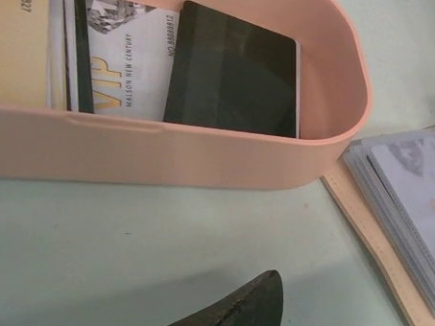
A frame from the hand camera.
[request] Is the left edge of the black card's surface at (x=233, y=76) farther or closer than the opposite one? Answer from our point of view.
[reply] Closer.
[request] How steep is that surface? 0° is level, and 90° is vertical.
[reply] 1 deg.
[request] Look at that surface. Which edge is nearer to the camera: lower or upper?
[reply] The lower edge.
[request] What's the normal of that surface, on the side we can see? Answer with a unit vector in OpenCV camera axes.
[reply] x=0.16, y=-0.55, z=-0.82
